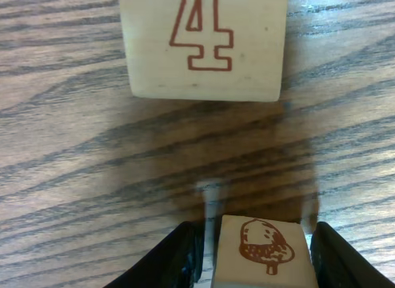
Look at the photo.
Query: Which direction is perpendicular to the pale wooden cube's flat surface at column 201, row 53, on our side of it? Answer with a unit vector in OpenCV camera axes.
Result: x=-0.15, y=0.35, z=-0.92
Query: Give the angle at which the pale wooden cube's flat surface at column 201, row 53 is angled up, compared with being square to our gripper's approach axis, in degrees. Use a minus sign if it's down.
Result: 5
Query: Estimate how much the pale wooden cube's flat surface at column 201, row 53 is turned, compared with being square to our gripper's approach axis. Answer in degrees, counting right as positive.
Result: 2
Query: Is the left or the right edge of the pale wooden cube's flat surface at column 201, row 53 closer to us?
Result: right
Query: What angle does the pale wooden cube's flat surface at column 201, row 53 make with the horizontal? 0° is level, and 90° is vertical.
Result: 2°
